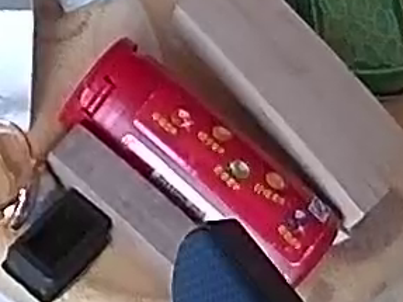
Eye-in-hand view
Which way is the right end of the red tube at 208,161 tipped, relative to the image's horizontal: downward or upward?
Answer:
down
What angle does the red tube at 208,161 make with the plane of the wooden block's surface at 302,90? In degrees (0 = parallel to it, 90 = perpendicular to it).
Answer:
6°
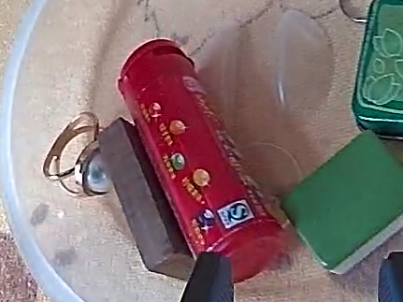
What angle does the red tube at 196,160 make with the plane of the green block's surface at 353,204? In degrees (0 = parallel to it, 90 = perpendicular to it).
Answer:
5°
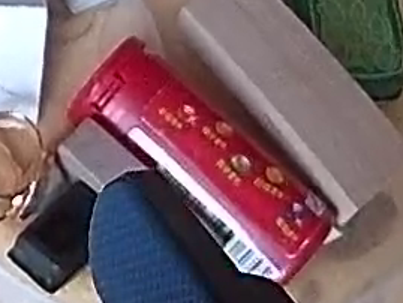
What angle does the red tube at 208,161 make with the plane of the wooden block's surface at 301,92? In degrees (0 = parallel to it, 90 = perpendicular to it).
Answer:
7°
